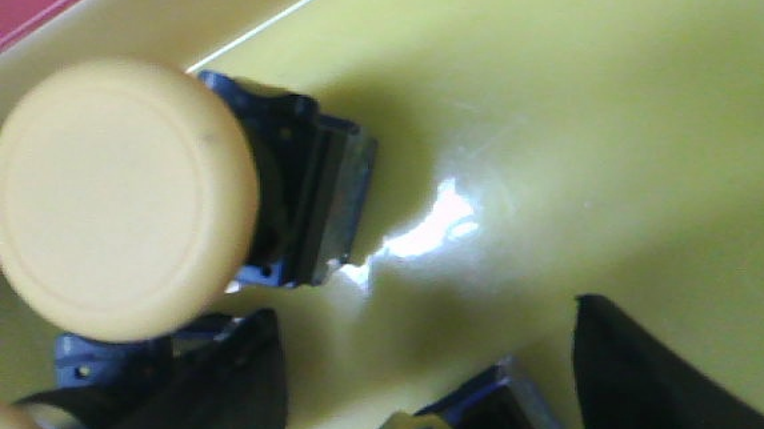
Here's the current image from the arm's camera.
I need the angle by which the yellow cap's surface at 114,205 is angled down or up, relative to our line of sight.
Down by 4°
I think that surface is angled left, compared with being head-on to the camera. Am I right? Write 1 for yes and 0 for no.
1
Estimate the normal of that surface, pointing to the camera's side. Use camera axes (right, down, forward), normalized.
(-0.21, 0.07, -0.97)
